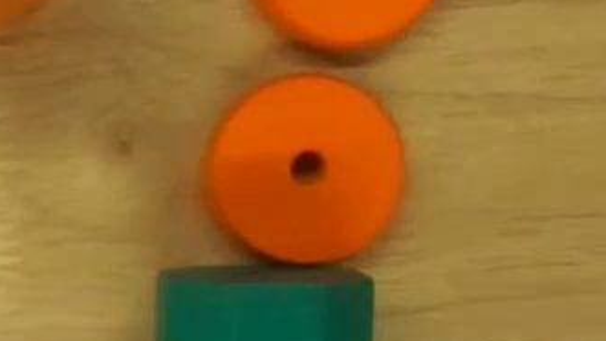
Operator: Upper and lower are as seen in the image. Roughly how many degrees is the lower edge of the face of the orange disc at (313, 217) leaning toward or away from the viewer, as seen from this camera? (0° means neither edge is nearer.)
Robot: 4° away
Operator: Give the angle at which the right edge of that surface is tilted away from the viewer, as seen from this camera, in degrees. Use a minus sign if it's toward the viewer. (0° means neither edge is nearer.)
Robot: 10
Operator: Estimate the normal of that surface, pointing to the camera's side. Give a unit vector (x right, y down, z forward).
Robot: (0.17, 0.04, -0.99)
